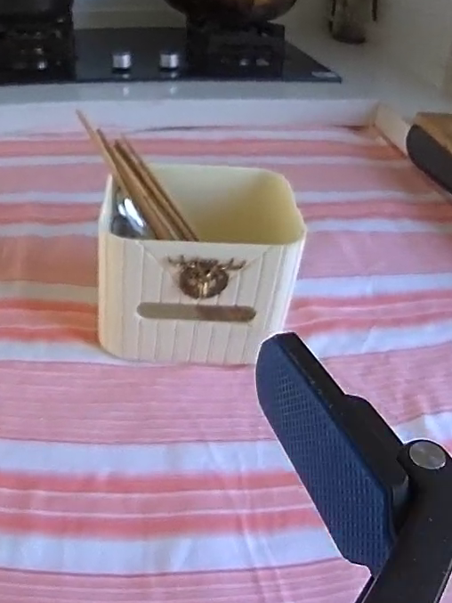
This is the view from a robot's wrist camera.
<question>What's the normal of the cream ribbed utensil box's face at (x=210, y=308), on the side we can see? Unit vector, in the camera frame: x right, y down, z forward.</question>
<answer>(0.08, 0.64, -0.76)</answer>
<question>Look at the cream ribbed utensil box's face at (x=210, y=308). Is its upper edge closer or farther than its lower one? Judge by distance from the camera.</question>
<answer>closer</answer>
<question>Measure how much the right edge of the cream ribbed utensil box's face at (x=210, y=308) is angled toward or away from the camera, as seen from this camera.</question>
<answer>away by 4°</answer>
